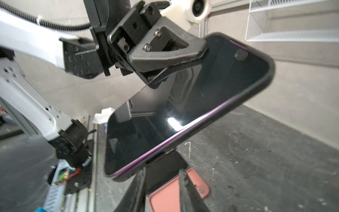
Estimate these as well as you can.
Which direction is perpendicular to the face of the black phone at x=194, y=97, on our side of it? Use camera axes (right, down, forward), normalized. x=-0.52, y=-0.49, z=-0.70
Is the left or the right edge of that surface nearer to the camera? The right edge.
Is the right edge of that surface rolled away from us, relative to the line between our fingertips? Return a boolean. False
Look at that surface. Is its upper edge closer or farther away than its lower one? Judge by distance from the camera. Farther away.
